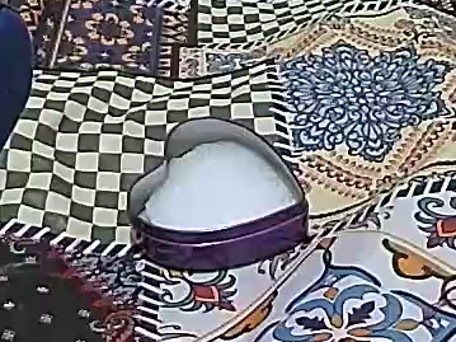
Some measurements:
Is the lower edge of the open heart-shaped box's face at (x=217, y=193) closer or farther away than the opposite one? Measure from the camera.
closer
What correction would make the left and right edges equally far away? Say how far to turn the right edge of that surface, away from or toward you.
turn it 7° away from me
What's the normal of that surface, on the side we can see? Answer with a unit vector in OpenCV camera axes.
(-0.07, -0.74, -0.67)
